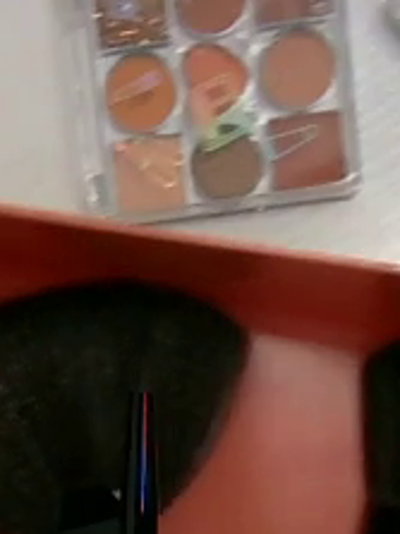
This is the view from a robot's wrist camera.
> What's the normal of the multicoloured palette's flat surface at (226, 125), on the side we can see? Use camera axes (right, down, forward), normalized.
[-0.07, -0.14, -0.99]
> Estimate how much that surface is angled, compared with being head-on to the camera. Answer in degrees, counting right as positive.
-3
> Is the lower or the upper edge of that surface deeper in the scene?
The upper edge.
